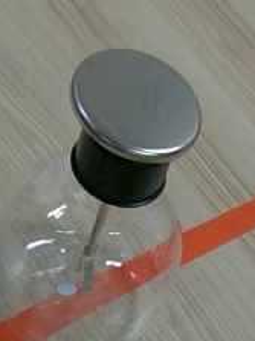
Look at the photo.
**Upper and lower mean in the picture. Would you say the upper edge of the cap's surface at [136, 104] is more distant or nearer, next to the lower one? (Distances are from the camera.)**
more distant

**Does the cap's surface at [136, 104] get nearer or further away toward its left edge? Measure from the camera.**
nearer

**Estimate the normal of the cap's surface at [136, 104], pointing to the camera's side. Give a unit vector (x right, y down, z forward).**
(0.23, -0.62, -0.75)

